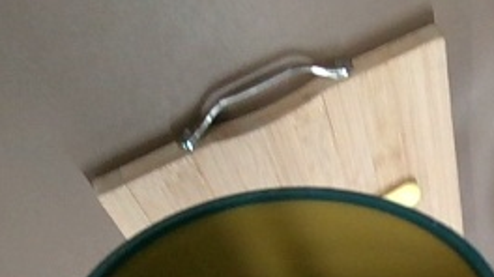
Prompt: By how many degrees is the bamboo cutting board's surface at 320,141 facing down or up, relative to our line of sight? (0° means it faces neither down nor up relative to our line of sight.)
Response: 37° down

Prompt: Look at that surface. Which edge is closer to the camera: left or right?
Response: left

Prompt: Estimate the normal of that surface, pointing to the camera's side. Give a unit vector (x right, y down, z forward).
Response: [0.28, 0.56, -0.78]

